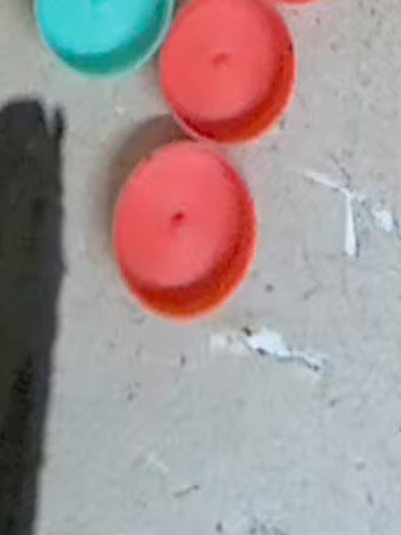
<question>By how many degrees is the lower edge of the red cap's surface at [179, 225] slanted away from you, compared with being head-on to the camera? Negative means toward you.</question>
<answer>9</answer>
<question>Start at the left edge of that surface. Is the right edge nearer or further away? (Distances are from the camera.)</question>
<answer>further away</answer>
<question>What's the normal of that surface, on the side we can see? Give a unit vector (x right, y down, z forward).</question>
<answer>x=0.16, y=0.17, z=-0.97</answer>
